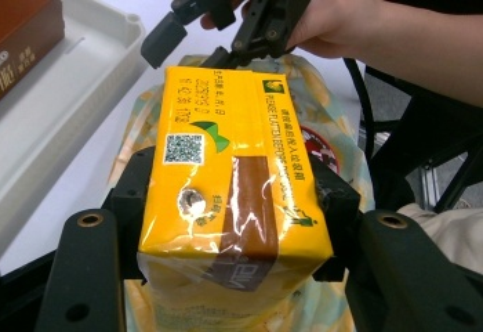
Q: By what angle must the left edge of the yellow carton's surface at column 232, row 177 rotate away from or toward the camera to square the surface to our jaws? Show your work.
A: Normal (right, down, forward): x=0.20, y=-0.57, z=-0.80
Line between the fingertips: x=0.99, y=0.00, z=0.17
Result: Turn it away from the camera by 4 deg.
